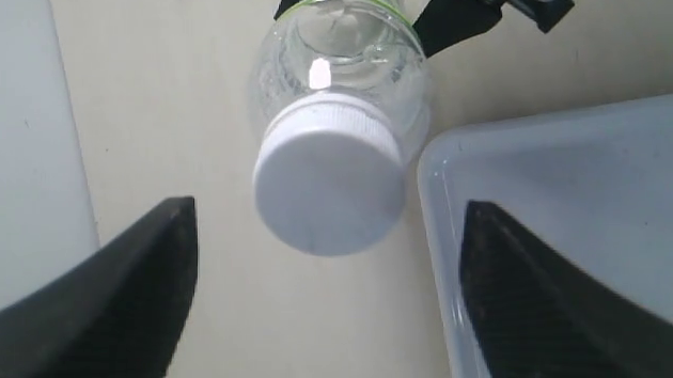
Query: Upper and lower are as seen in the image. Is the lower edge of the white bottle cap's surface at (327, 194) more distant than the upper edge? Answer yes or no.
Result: yes
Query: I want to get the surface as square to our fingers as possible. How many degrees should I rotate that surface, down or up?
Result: turn it up by 2°
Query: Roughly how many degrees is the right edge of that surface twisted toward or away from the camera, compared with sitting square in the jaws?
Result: toward the camera by 3°
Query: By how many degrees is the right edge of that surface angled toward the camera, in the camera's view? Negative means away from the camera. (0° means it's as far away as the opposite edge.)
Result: 4
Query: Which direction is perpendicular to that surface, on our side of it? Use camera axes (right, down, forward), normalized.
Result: [-0.04, 0.53, -0.85]
